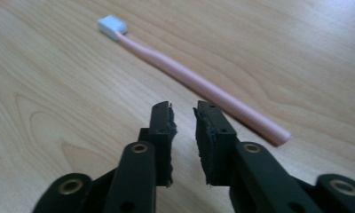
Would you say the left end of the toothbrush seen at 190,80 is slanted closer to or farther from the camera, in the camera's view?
farther

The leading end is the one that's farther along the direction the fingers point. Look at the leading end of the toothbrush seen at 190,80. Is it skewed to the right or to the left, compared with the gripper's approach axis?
left

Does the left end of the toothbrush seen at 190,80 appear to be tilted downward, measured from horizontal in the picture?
no

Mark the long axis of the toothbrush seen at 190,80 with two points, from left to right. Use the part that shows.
97,21 and 287,141

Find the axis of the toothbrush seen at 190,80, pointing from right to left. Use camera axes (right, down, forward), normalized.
(-0.76, -0.55, 0.33)

